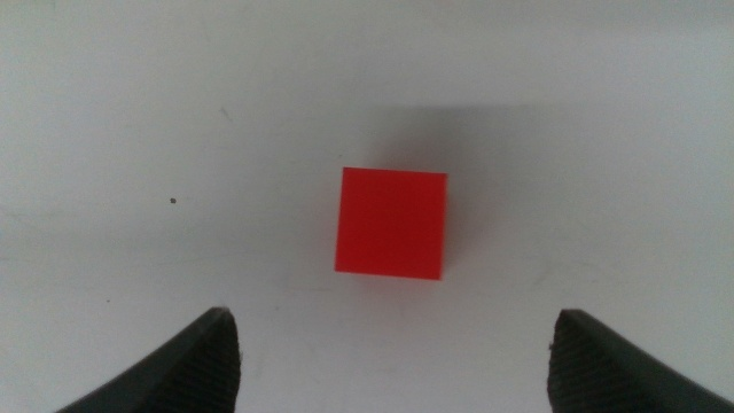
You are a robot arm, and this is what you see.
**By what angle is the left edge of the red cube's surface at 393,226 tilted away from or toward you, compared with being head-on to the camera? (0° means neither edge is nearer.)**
Away from me by 3 degrees

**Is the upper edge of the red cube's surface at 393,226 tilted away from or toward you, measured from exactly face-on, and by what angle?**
Away from me by 3 degrees

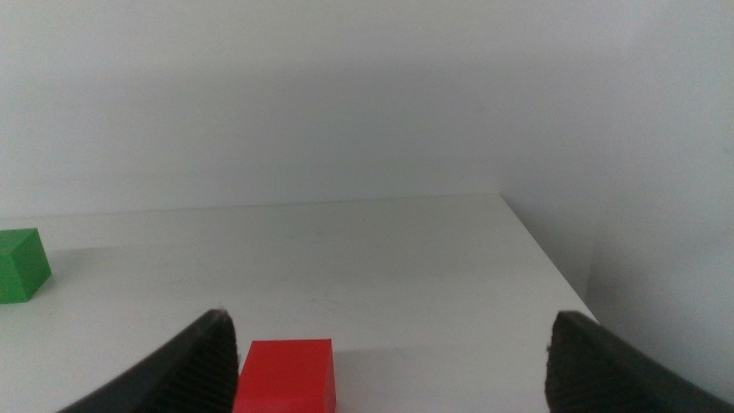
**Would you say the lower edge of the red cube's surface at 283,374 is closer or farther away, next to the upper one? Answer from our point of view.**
Closer

